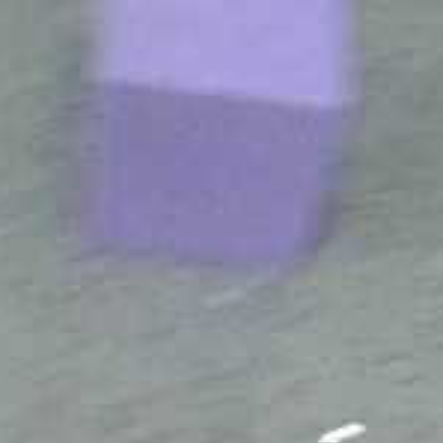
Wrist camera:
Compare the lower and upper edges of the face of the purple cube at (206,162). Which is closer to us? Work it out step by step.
Normal (right, down, forward): x=0.00, y=0.74, z=-0.67
Result: Upper.

